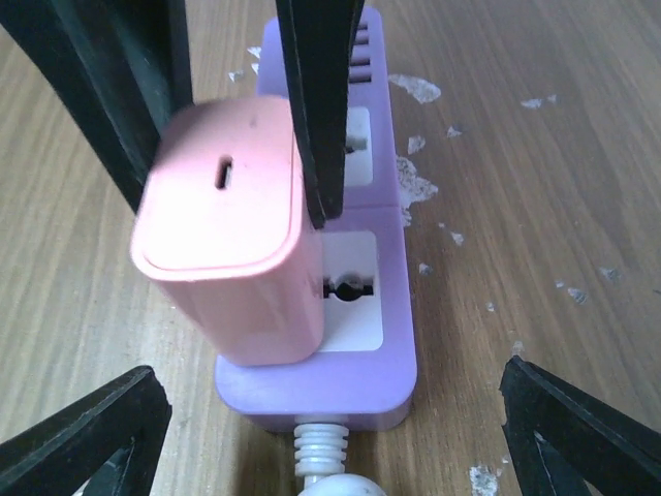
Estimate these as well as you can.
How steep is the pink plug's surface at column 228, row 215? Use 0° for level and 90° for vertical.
3°.
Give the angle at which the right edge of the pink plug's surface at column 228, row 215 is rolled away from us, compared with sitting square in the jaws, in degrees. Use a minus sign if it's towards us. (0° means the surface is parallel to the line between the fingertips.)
-3
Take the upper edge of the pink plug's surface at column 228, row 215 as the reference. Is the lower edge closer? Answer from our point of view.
Yes.
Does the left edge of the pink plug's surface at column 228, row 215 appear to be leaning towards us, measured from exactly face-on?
No.
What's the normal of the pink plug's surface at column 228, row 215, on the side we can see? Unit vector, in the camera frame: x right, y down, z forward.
(-0.07, -0.53, -0.84)
